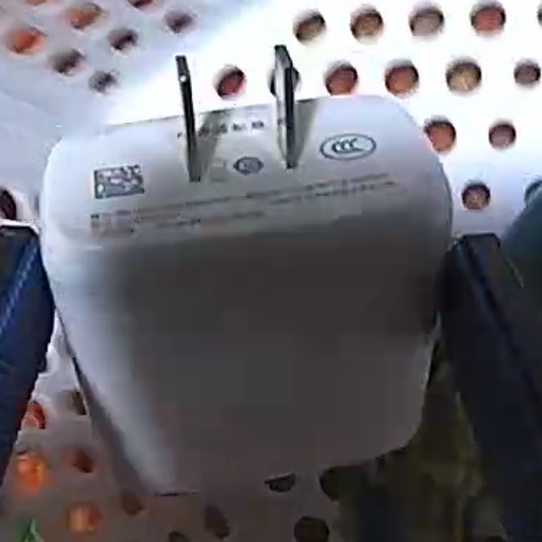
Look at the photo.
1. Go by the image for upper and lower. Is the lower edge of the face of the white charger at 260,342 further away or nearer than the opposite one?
Further away
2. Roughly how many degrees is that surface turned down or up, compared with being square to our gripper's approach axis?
11 degrees down
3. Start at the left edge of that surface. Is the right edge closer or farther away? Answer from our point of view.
Farther away
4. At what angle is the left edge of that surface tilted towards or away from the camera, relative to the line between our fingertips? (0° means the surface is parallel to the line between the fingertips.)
6 degrees towards
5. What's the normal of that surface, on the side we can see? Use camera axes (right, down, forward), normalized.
[0.13, 0.67, -0.73]
